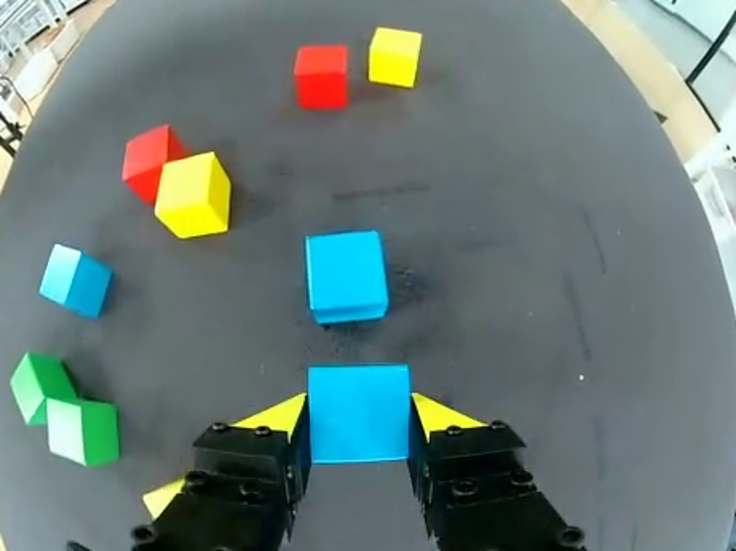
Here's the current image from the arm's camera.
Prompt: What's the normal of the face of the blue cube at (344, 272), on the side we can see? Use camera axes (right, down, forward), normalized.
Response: (0.03, -0.30, -0.95)

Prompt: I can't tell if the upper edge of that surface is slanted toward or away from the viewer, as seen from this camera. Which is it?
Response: Away

